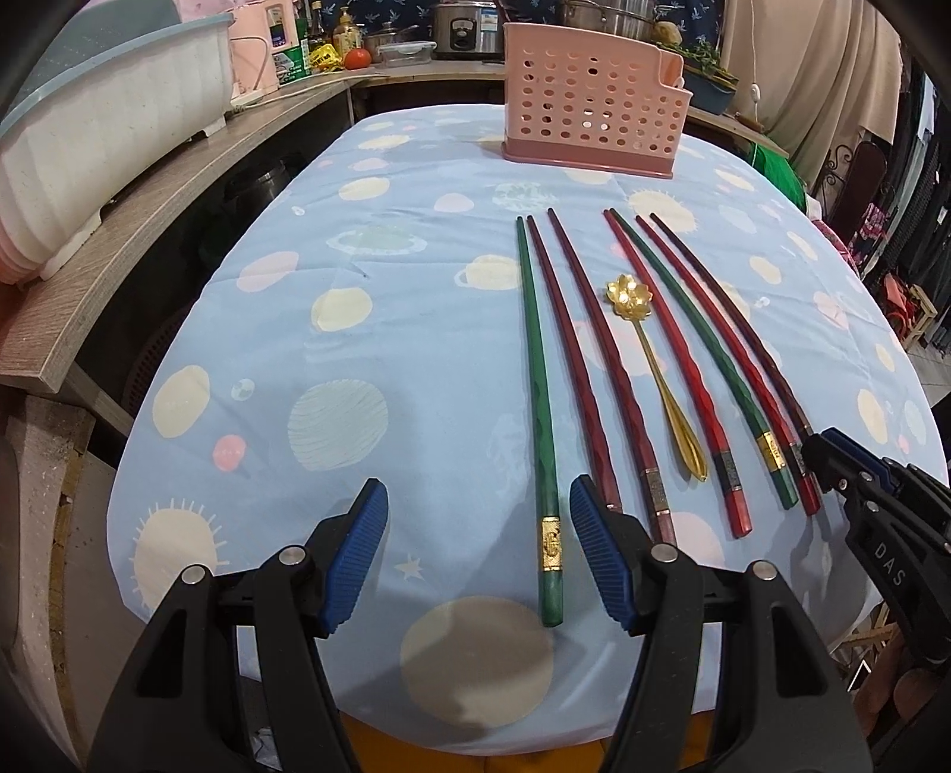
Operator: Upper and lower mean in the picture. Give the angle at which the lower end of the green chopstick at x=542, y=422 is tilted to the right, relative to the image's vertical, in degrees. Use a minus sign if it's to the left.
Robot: 5
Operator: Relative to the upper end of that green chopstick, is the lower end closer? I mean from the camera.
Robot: Yes
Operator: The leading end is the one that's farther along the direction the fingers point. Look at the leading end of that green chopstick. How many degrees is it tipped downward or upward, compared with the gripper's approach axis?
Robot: Up by 41 deg
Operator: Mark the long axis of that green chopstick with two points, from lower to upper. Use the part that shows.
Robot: x=551, y=627 and x=518, y=217
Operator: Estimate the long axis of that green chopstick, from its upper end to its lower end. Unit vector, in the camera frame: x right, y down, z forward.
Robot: (-0.02, 0.83, -0.56)
